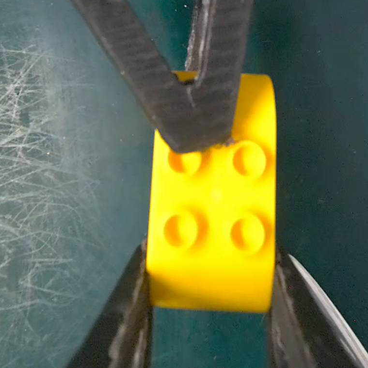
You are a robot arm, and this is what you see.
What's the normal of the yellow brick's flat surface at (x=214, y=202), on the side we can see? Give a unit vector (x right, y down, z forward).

(-0.04, 0.07, -1.00)

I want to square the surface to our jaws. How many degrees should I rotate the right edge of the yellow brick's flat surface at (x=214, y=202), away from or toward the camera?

0 degrees

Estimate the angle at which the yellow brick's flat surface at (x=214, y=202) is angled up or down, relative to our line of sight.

Down by 7 degrees

